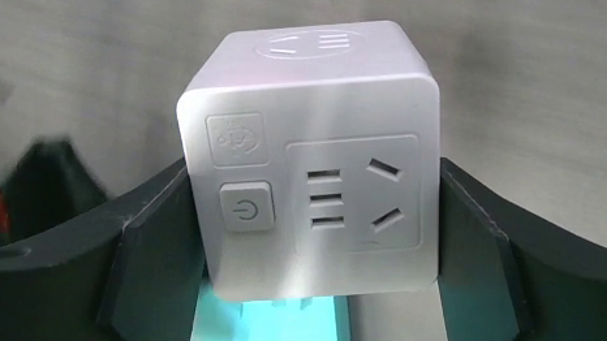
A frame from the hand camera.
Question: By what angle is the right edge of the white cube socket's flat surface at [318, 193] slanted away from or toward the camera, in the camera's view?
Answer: 2° toward

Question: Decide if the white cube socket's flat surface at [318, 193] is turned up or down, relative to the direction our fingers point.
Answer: up

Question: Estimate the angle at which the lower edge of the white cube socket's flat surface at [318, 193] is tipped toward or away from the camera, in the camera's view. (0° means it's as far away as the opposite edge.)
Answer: 29° away

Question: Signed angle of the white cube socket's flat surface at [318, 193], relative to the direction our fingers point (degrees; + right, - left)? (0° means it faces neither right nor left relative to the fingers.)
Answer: -1

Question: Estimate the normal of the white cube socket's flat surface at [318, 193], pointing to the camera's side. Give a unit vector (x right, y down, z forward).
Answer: [-0.06, 0.44, -0.90]

